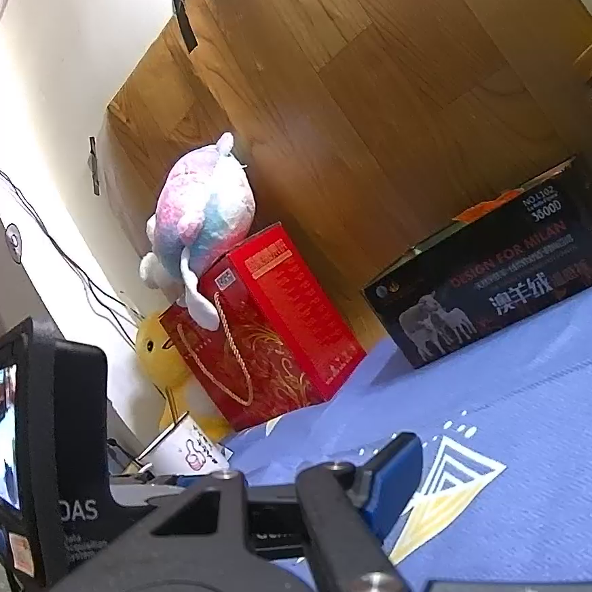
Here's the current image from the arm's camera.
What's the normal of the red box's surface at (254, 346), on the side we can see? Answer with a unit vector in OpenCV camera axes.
(-0.55, 0.41, -0.72)
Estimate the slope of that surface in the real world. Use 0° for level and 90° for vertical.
87°
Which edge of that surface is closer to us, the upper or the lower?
Upper
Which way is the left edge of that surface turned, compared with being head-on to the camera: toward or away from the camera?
Away
